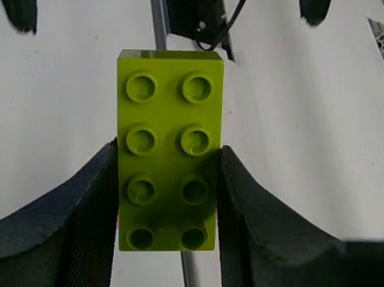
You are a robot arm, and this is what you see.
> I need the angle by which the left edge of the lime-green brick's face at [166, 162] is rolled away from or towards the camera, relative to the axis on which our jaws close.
3° towards the camera
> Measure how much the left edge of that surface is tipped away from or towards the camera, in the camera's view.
0°
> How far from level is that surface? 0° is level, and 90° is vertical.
51°
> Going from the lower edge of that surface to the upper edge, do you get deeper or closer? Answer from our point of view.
closer
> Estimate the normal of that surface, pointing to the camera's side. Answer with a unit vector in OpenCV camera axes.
(0.06, 0.28, -0.96)
